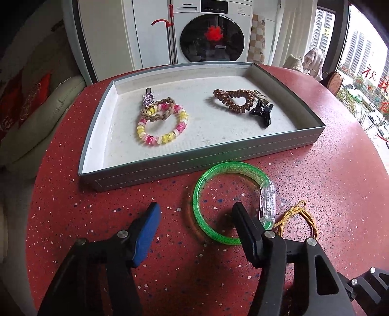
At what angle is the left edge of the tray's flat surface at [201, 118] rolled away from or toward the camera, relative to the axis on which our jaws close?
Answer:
Away from the camera by 2°
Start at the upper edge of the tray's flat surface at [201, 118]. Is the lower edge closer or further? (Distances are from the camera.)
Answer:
Closer
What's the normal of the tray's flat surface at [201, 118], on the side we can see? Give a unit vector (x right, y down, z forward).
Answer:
(-0.03, -0.59, -0.81)
